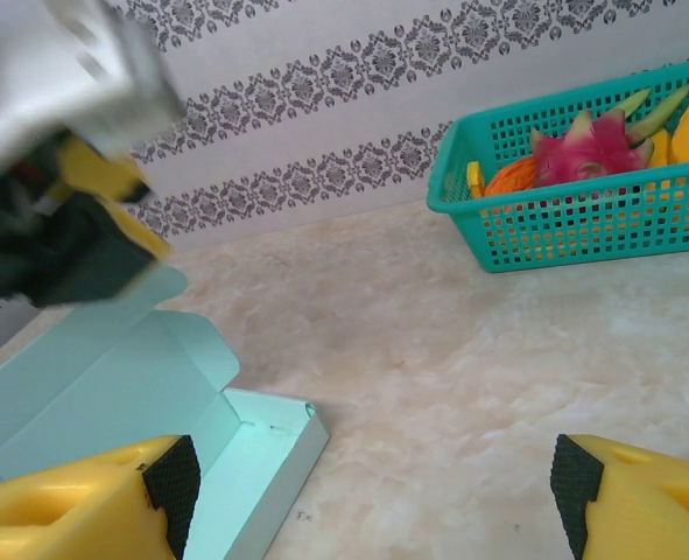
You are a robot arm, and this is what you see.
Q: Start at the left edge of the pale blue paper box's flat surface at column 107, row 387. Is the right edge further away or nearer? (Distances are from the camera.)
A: Further away
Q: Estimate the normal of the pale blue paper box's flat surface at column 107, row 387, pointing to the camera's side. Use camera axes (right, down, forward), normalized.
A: [0.79, -0.03, -0.62]
